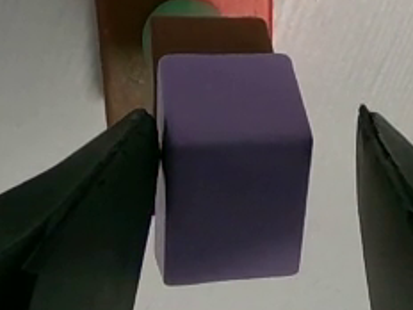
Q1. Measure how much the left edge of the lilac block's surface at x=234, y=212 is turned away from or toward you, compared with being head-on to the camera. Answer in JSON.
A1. {"direction": "toward", "degrees": 10}

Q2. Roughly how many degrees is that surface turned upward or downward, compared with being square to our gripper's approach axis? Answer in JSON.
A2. {"direction": "up", "degrees": 30}

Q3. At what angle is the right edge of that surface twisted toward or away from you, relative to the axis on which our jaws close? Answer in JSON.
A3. {"direction": "away", "degrees": 12}

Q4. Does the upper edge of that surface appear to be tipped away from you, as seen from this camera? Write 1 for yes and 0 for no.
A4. 0

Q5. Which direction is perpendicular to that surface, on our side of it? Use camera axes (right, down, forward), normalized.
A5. x=0.10, y=0.49, z=-0.86

